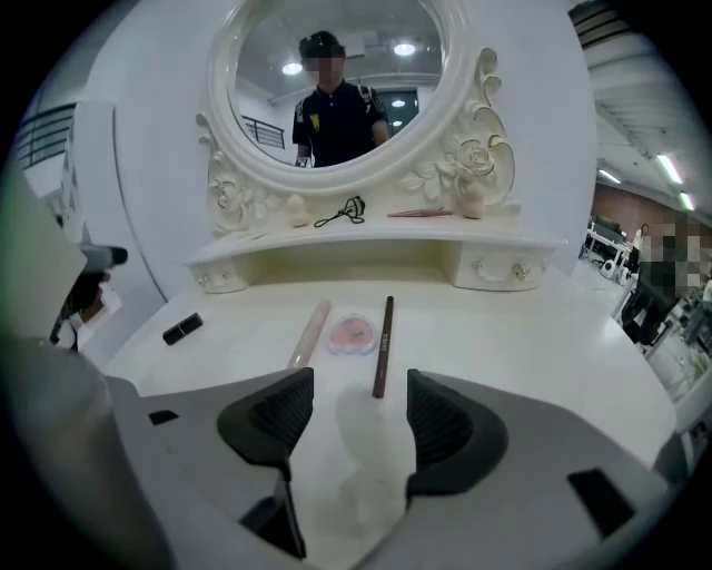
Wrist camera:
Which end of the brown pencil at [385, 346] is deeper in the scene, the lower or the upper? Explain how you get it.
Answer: Ends: upper [390, 296]; lower [377, 398]
Axis, lower to upper (right, down, forward): (0.23, -0.55, 0.81)
Result: upper
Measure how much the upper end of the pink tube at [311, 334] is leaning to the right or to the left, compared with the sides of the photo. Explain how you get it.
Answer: Ends: upper [327, 300]; lower [295, 371]
Result: right by 24°
